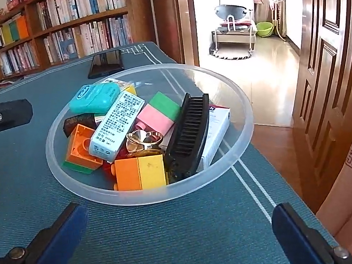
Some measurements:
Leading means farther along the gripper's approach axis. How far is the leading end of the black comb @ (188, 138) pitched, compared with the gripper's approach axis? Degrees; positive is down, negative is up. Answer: -32
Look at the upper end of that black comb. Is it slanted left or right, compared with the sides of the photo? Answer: right
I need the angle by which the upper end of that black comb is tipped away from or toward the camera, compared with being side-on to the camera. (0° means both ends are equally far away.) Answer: away from the camera by 46 deg
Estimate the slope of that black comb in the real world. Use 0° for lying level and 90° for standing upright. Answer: 5 deg
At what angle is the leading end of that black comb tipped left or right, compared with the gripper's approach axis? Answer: right by 16 deg
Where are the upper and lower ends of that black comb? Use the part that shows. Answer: (201, 92) and (174, 184)
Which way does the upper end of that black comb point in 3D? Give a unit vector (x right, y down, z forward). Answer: x=0.24, y=-0.68, z=0.69
